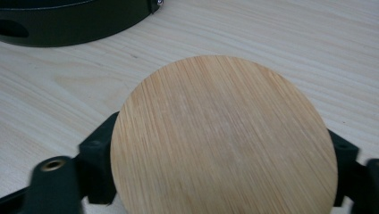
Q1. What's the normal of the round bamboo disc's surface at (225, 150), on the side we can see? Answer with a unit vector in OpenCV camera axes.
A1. [0.00, -0.49, -0.87]

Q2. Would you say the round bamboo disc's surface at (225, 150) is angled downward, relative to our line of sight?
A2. No

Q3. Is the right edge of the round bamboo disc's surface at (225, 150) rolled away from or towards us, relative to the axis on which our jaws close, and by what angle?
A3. Towards by 1°

